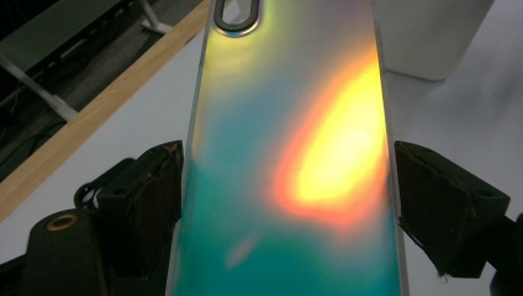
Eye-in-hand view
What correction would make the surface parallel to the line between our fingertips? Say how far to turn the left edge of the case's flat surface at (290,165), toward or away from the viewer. turn it toward the viewer by 2 degrees
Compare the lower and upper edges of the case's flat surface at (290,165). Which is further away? upper
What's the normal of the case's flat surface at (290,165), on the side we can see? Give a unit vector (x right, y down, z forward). [-0.04, -0.29, -0.95]
